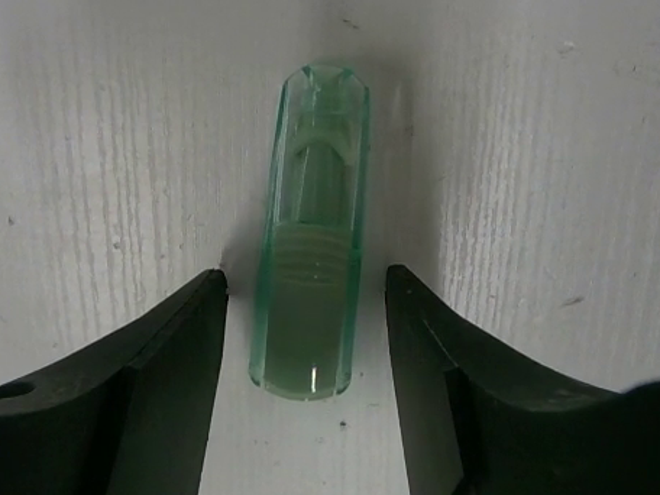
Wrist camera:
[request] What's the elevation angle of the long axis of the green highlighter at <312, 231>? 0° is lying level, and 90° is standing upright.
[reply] 8 degrees
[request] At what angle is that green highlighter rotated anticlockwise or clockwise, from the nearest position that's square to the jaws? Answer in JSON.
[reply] {"direction": "clockwise", "degrees": 8}
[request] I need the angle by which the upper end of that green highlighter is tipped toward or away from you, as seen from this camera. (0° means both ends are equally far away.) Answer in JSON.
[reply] {"direction": "toward", "degrees": 13}
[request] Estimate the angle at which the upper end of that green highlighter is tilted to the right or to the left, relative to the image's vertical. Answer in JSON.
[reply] {"direction": "right", "degrees": 5}
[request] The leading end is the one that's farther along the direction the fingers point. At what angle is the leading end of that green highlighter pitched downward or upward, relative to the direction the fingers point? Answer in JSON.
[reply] {"direction": "up", "degrees": 49}
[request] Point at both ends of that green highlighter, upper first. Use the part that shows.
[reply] <326, 66> and <297, 399>
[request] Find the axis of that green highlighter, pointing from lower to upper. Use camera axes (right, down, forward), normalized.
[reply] (0.09, -0.97, -0.23)
